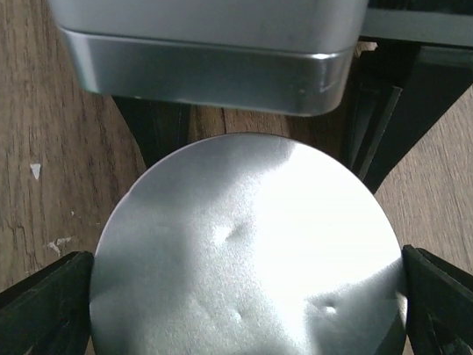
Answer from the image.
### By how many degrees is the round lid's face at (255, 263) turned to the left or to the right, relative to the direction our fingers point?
1 degree right

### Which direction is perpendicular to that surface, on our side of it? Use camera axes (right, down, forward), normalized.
x=-0.03, y=-0.17, z=-0.99

